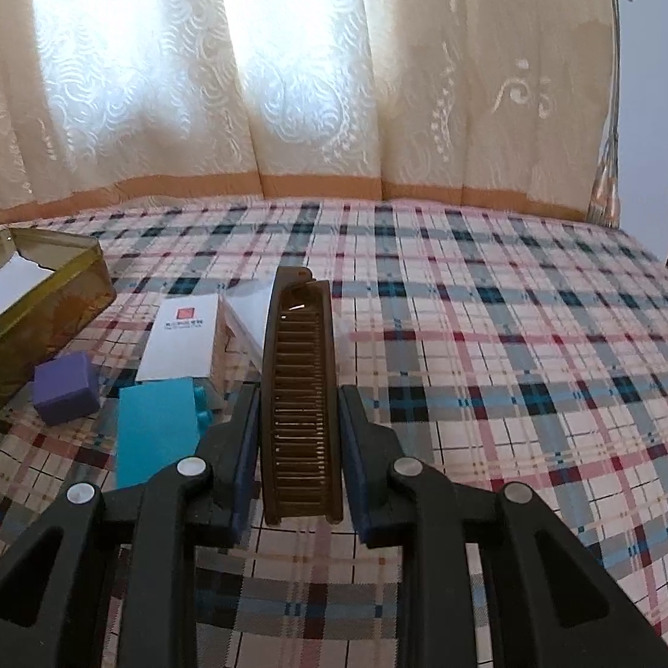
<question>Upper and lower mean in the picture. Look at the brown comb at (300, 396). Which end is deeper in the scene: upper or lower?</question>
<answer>the upper end</answer>
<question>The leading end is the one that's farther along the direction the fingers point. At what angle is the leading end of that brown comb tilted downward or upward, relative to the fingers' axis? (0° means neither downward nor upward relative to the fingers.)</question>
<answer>37 degrees upward</answer>
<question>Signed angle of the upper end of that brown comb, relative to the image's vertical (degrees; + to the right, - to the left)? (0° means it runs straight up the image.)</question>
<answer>-1</answer>
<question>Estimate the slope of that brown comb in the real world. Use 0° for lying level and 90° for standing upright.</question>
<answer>16 degrees</answer>
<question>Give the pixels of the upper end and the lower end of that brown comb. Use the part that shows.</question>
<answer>(297, 266) and (302, 524)</answer>
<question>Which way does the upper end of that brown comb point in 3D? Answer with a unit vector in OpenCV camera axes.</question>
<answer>x=-0.07, y=-0.84, z=0.54</answer>
